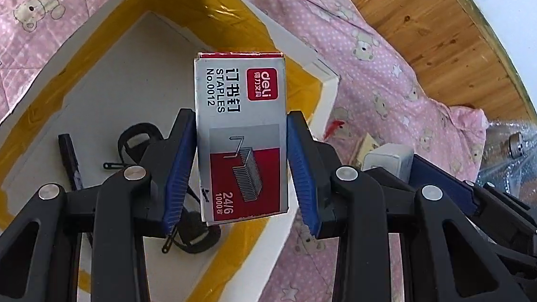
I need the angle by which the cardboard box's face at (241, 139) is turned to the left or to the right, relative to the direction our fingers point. 14° to the right
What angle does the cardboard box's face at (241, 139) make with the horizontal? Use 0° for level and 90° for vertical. 21°
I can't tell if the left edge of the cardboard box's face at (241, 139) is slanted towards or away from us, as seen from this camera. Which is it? towards us
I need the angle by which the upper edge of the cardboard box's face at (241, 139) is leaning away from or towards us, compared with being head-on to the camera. 8° towards us
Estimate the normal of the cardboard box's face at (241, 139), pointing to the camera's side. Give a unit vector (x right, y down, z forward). (0.32, 0.17, -0.93)
